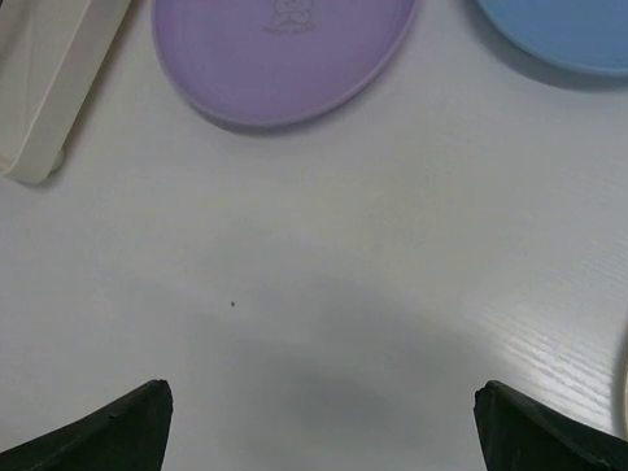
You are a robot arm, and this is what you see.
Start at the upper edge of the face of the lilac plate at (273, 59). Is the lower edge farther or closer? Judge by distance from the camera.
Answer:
Closer
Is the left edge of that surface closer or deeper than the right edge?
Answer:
Deeper
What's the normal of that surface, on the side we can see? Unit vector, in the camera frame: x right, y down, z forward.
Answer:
x=-0.30, y=-0.27, z=-0.91
